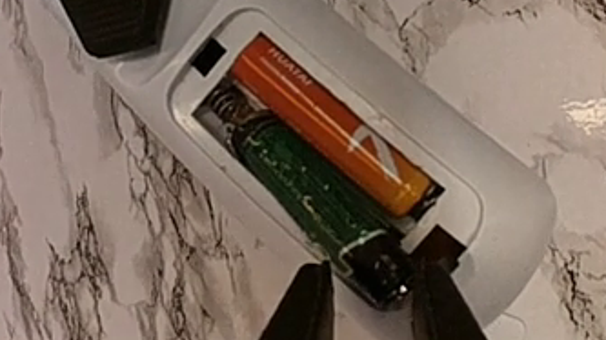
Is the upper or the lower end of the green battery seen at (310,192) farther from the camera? the upper end
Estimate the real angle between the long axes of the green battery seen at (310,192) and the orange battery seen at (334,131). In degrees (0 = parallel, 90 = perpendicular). 7°
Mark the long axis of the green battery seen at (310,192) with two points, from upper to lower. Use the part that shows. (217,87) and (408,293)
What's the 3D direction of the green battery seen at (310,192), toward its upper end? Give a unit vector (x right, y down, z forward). [-0.65, -0.72, 0.25]
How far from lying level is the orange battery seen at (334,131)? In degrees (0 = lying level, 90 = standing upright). 11°
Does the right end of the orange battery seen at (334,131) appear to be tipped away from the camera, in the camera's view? no
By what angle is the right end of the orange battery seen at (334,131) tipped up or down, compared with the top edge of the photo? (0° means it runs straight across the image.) down by 40°
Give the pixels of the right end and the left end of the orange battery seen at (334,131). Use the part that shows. (428,207) and (242,52)
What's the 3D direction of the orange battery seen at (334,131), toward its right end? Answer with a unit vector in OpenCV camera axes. [0.74, 0.65, -0.18]
